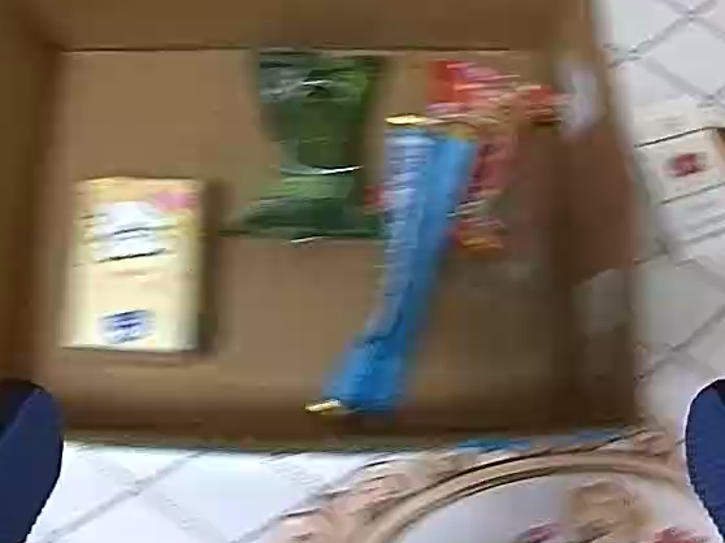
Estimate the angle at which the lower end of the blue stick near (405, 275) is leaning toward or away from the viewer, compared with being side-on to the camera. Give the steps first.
Ends: lower (367, 417); upper (442, 132)
Axis, upper to lower (right, down, forward): [-0.25, 0.97, 0.03]
Result: 2° away

